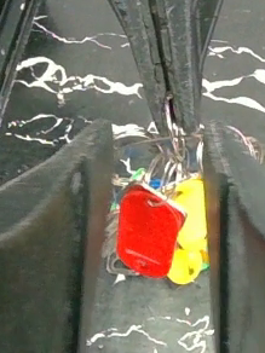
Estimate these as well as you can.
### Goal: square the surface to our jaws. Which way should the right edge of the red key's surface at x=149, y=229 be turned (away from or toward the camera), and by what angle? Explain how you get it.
Normal (right, down, forward): x=-0.25, y=0.60, z=-0.76
Line between the fingertips: x=1.00, y=0.00, z=-0.08
Result: turn it 11° away from the camera

